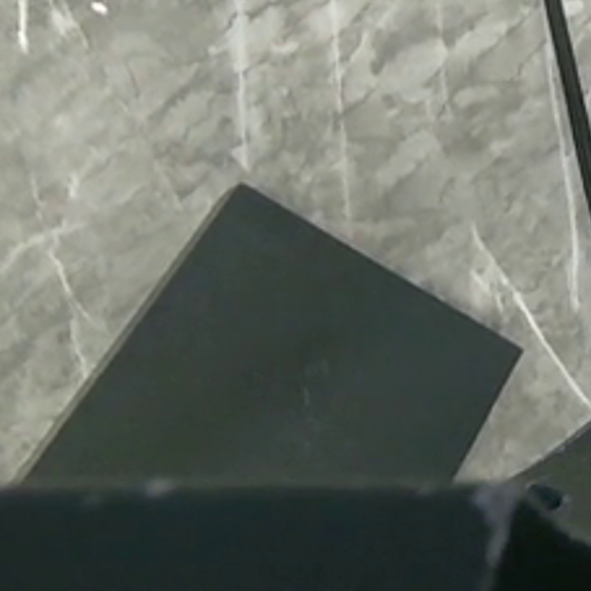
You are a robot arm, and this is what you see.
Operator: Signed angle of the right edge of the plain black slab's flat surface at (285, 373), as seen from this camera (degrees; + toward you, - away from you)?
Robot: -13
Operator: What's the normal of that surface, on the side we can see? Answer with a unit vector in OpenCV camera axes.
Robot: [0.23, -0.04, -0.97]
